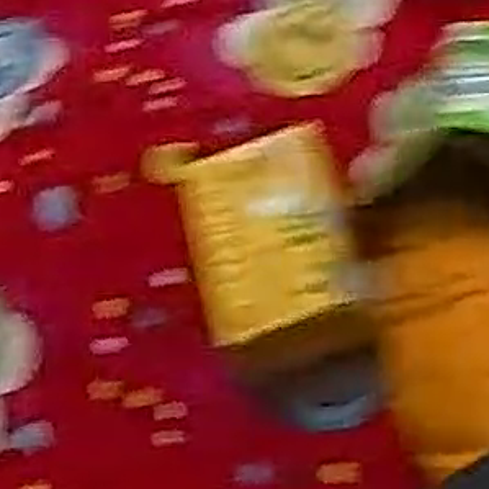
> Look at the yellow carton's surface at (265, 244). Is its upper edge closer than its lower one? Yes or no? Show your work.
Normal (right, down, forward): x=-0.33, y=-0.47, z=-0.82
Result: No
